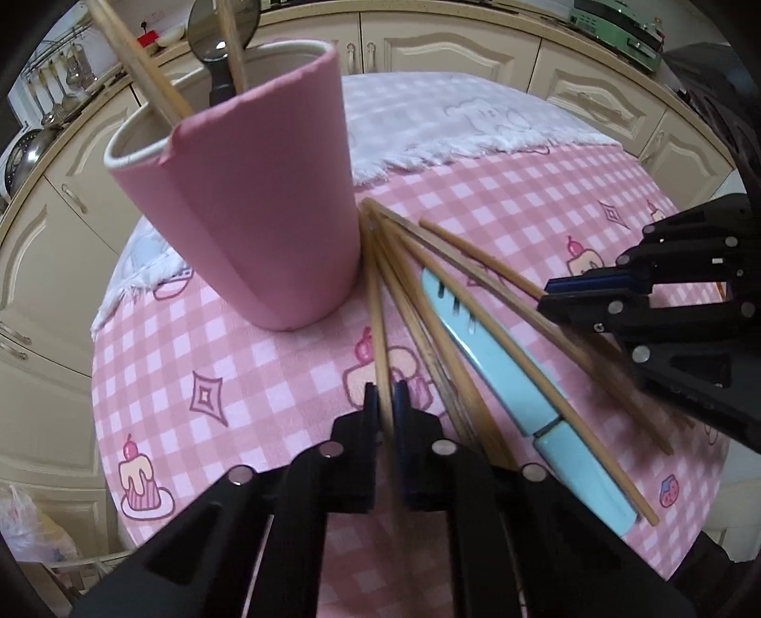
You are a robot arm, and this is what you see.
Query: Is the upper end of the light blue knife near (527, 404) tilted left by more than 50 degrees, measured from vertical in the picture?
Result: No
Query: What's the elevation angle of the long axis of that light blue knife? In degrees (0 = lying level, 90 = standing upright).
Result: 3 degrees
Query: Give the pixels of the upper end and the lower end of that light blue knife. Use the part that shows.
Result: (417, 276) and (622, 536)
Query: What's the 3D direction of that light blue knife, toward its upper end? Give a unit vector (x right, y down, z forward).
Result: (-0.58, -0.72, 0.39)
